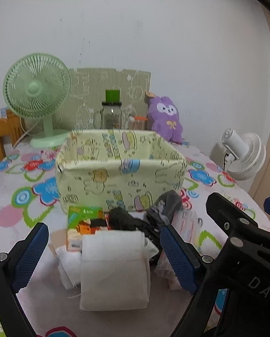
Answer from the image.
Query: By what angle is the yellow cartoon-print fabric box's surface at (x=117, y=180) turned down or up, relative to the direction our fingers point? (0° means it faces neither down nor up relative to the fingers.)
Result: down by 20°
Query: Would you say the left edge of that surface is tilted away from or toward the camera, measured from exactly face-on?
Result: toward
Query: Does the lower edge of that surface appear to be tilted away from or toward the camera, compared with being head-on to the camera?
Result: away
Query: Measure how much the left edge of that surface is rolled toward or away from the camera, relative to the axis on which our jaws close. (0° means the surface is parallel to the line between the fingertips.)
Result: toward by 5°
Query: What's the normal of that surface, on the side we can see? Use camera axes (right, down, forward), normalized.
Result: x=0.25, y=0.51, z=-0.82
